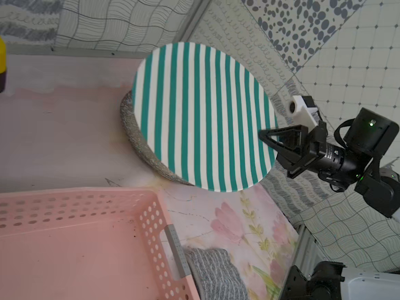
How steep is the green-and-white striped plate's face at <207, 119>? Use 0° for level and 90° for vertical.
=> 22 deg
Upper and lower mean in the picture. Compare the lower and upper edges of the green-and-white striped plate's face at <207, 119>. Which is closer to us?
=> Lower
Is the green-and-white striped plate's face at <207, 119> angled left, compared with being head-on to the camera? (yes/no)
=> No
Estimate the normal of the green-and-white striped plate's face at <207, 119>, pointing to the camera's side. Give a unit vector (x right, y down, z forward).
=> (0.37, -0.40, -0.84)
